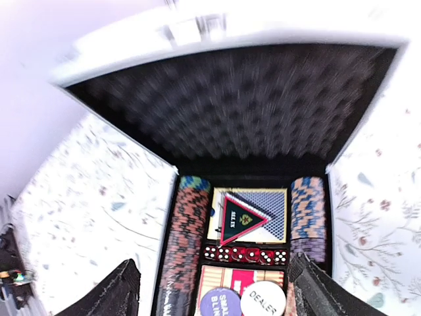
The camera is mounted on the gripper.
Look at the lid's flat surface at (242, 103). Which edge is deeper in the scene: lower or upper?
The lower edge.
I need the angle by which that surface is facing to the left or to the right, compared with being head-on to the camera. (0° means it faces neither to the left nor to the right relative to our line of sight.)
2 degrees to the left.
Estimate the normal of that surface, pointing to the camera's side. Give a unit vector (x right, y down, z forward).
[-0.08, 0.96, -0.28]
